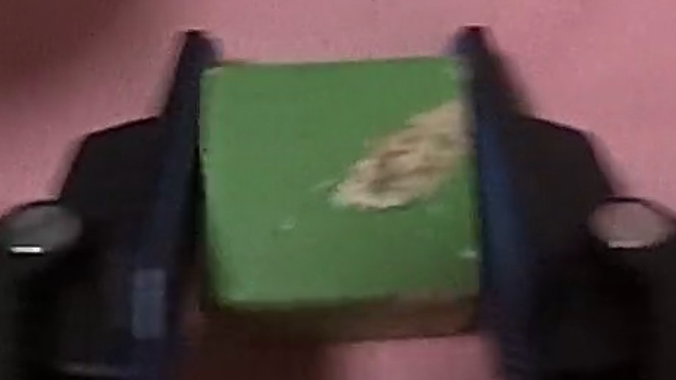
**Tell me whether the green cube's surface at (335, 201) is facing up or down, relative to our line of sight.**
Up.

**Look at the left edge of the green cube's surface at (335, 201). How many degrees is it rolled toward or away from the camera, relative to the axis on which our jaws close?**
3° away.

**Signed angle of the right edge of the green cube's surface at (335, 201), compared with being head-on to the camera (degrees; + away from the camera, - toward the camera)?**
-3

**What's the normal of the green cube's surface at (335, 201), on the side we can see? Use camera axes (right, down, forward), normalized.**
x=-0.05, y=-0.25, z=-0.97

